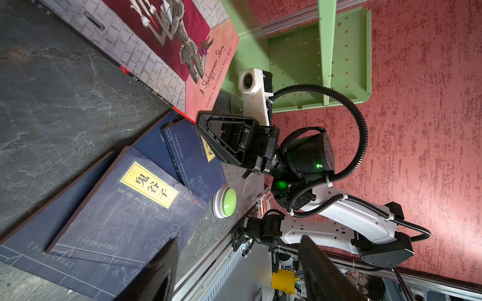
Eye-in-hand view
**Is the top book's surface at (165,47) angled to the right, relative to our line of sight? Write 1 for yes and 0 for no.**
1

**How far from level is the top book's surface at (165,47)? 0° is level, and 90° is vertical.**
5 degrees

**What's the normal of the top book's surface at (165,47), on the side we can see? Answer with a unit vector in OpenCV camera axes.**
x=0.88, y=0.07, z=-0.47

